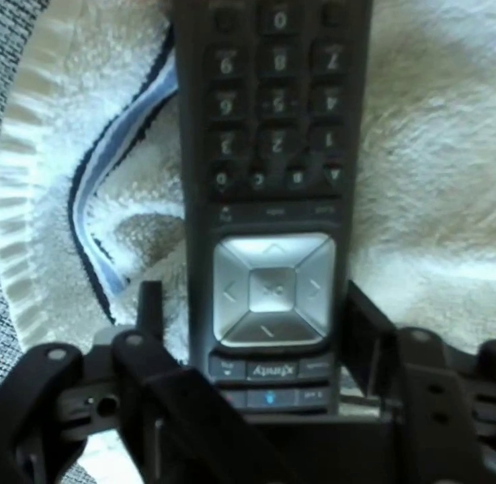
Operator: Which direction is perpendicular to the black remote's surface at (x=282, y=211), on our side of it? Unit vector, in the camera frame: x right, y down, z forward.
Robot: (0.19, 0.32, -0.93)
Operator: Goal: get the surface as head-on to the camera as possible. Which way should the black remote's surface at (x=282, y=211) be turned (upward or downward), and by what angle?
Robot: Turn it upward by 16°.
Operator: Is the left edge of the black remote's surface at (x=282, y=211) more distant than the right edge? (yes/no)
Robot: No.
